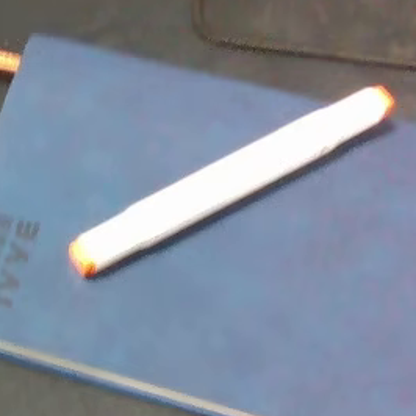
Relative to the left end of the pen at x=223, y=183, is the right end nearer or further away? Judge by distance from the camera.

Further away

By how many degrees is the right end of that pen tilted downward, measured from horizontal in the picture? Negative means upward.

-27

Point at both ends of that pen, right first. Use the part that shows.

x=392, y=97 and x=71, y=261

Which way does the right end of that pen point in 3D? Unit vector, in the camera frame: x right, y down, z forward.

[0.81, -0.42, 0.41]

